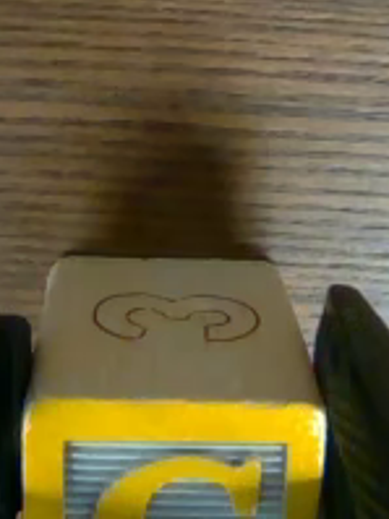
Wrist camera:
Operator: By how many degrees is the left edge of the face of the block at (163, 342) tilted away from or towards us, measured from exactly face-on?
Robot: towards by 3°
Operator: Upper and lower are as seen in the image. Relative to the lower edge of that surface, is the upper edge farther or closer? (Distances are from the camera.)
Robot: farther
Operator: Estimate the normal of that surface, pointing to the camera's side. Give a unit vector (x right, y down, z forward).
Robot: [0.04, -0.87, -0.49]
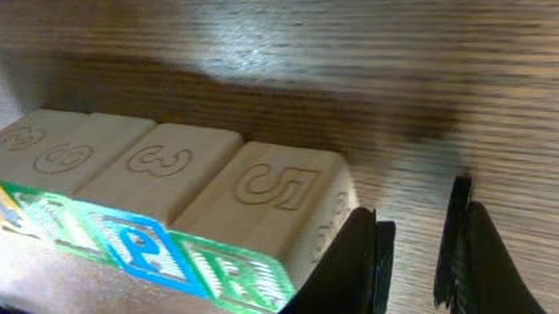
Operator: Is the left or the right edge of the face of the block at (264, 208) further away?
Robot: left
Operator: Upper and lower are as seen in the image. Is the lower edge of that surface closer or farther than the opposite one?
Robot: closer
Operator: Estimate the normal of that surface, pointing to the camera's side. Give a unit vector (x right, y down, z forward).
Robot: [-0.27, -0.72, -0.64]
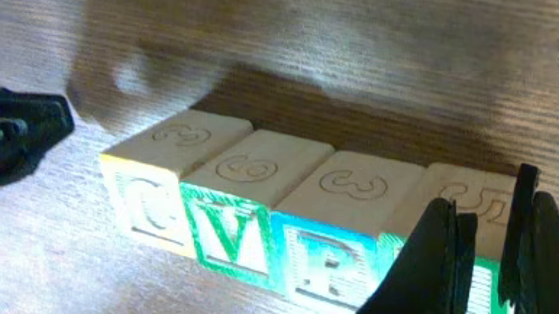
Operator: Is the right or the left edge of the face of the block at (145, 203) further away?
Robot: left
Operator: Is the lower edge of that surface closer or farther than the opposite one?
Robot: farther
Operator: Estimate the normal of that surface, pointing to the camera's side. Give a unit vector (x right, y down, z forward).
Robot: [-0.61, 0.47, -0.63]
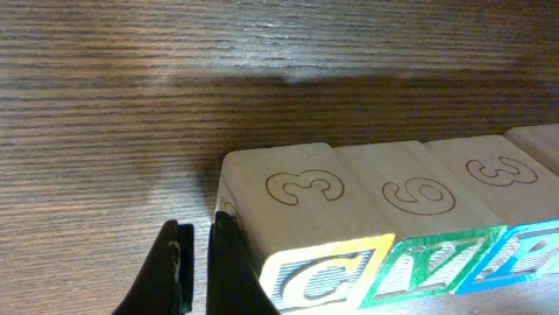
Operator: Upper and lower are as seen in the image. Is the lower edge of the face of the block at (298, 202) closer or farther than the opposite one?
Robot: closer
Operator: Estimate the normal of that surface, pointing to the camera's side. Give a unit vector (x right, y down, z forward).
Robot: [0.20, -0.71, -0.67]
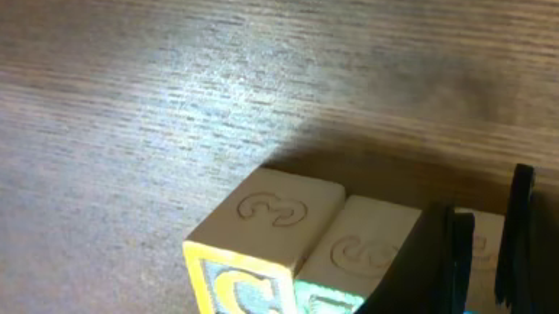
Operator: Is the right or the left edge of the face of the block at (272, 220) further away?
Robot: left
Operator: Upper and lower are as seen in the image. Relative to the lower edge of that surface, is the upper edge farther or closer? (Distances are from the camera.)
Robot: farther
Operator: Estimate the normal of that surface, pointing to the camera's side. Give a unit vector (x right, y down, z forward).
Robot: [-0.17, -0.78, -0.60]
